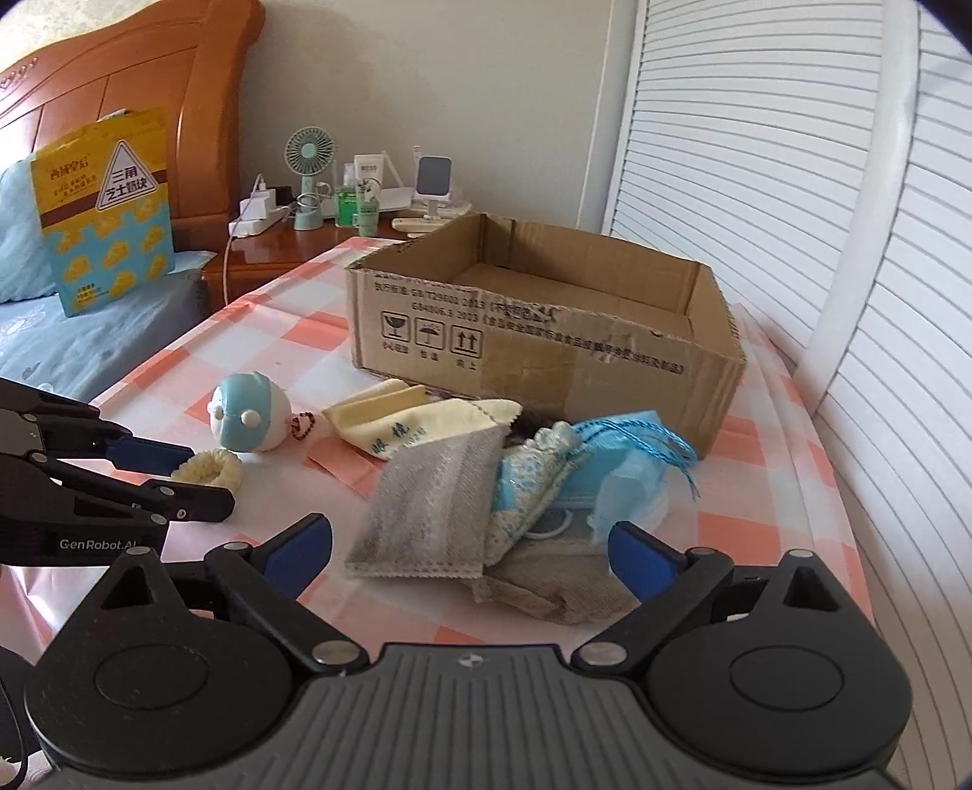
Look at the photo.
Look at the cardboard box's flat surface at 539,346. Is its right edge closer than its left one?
yes
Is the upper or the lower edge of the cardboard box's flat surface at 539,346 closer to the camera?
upper
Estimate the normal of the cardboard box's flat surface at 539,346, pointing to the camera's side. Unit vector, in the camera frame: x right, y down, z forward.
x=-0.32, y=0.52, z=-0.79
